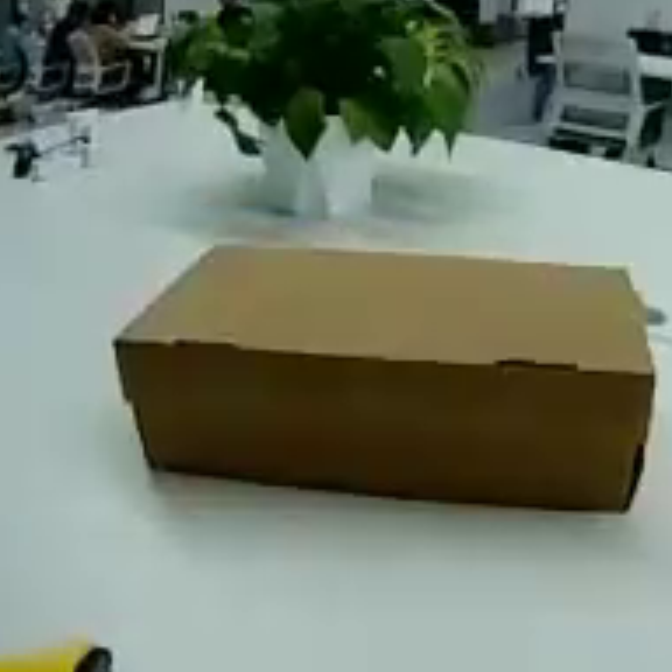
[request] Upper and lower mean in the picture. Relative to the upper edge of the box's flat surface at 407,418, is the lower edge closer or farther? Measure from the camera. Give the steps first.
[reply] Normal (right, down, forward): x=-0.26, y=0.46, z=-0.85
Result: Farther.
